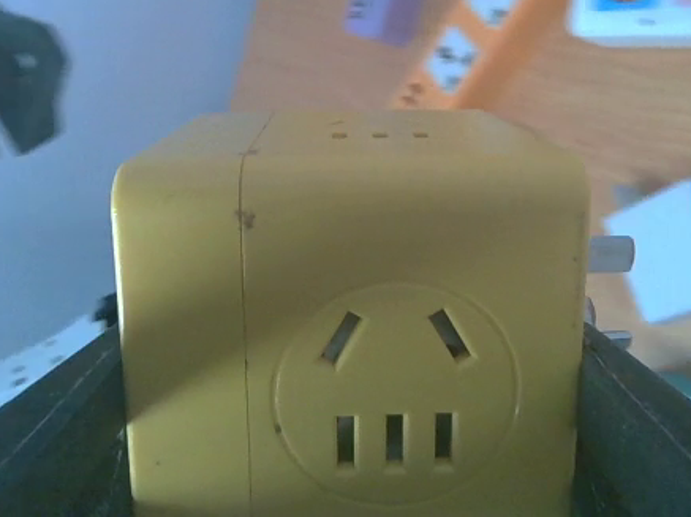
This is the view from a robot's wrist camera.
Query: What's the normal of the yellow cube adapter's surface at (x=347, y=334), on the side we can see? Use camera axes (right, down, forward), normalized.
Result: [0.02, 0.31, -0.95]
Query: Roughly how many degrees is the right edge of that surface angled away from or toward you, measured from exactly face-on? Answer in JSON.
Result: {"direction": "away", "degrees": 2}
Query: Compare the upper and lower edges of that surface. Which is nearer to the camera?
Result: The upper edge.
